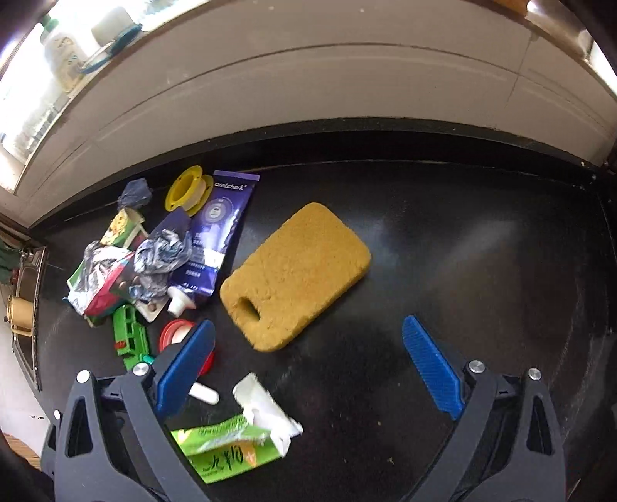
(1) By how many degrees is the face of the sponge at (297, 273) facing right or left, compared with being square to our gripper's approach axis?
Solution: 12 degrees left.
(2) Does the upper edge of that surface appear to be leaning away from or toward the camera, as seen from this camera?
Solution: Away from the camera.
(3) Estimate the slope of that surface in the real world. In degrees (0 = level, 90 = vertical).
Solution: 1 degree.
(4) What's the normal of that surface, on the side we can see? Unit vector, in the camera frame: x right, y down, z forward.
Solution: x=-0.18, y=-0.32, z=-0.93
